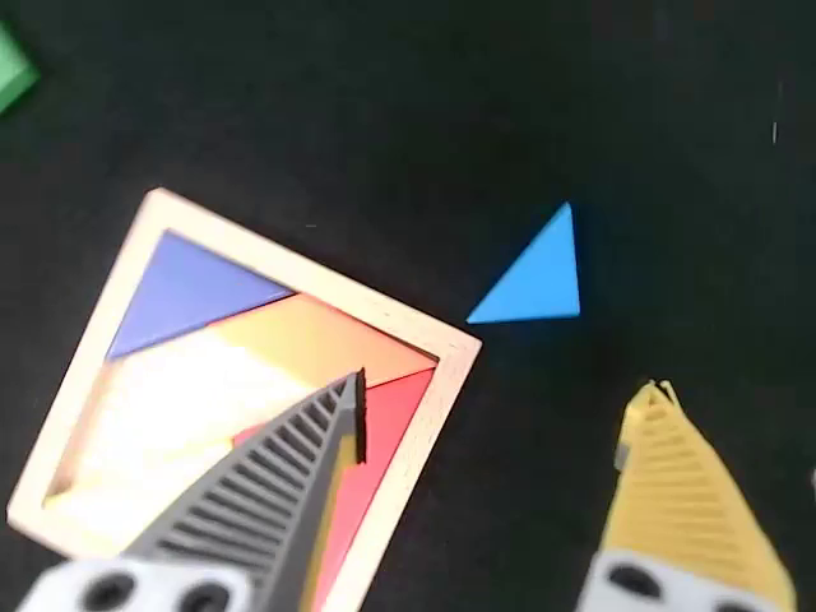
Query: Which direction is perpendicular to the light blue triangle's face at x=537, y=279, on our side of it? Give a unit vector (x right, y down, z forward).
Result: (-0.11, -0.01, -0.99)
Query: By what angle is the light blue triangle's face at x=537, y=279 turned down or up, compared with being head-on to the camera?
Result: up by 3°
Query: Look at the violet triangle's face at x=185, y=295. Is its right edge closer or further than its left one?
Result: closer
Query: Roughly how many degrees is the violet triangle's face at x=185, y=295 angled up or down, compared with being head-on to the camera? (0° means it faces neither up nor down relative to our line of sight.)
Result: 0°
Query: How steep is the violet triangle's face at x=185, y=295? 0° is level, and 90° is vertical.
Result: 2°
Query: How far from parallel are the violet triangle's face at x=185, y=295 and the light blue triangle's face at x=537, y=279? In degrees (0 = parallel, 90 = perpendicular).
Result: 2°
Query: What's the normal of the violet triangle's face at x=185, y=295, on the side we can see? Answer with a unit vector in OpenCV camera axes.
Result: (-0.08, 0.02, -1.00)
